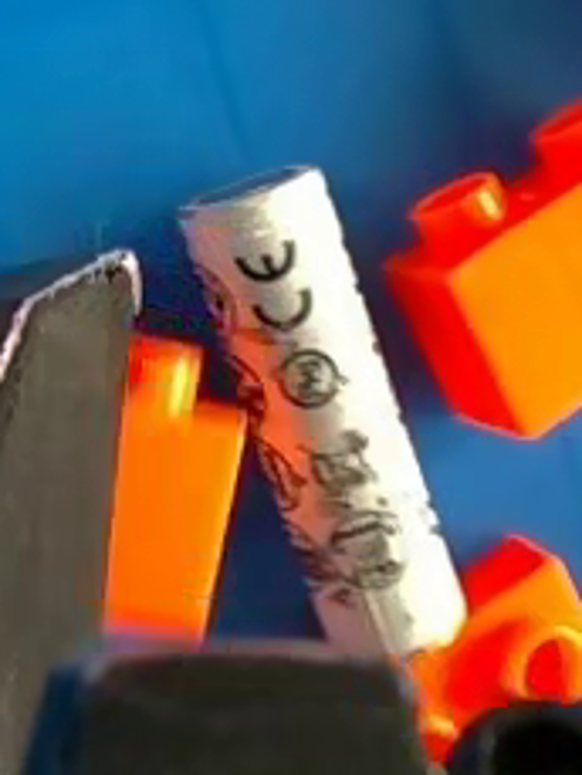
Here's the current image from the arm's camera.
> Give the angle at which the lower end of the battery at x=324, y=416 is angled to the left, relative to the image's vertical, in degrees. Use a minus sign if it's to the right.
-18
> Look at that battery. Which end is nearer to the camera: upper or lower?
the upper end
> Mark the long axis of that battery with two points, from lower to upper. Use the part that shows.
x=402, y=658 and x=248, y=181
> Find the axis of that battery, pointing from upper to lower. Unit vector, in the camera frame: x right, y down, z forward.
(0.30, 0.91, 0.30)
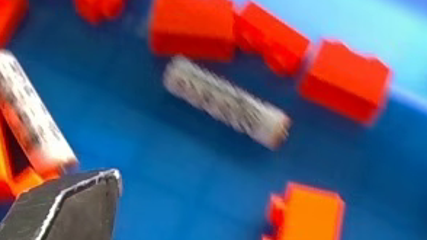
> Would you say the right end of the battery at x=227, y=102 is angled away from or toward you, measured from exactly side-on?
toward me
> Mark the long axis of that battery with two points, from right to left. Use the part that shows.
x=286, y=136 and x=166, y=68
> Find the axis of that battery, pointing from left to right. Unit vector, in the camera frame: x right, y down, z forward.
(0.85, 0.48, -0.19)
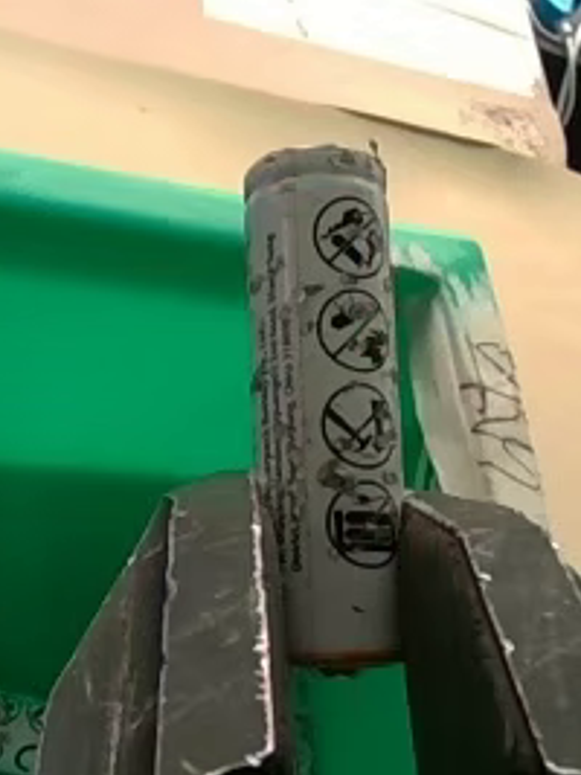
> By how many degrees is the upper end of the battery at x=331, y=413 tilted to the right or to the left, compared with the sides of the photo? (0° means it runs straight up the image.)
2° to the left
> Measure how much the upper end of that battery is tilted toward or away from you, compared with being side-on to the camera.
20° away from me
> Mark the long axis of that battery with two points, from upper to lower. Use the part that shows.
x=323, y=146 and x=339, y=672
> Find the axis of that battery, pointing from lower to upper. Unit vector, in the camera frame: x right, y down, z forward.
(-0.02, -0.94, 0.35)
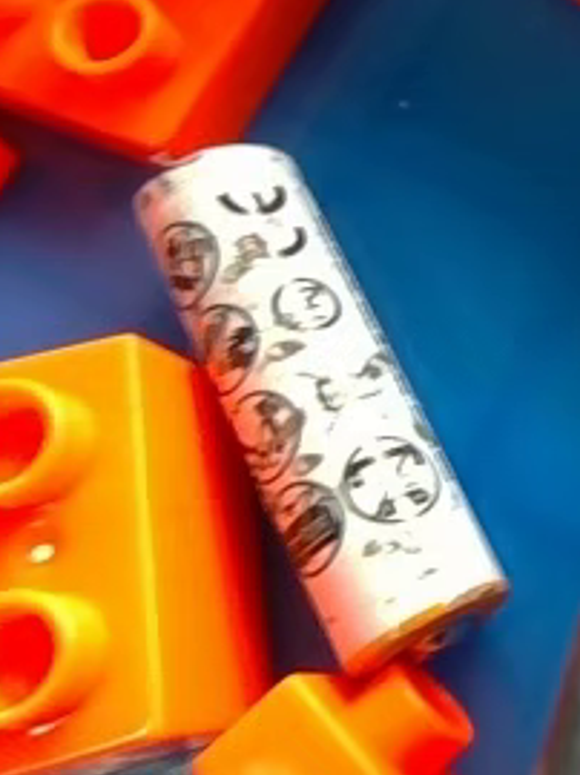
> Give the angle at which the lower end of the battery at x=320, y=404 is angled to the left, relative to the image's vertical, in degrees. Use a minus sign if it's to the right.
-25
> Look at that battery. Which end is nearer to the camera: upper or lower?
the lower end
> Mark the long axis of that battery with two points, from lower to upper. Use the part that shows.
x=435, y=646 and x=202, y=152
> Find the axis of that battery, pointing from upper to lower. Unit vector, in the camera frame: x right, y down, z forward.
(0.37, 0.84, -0.40)
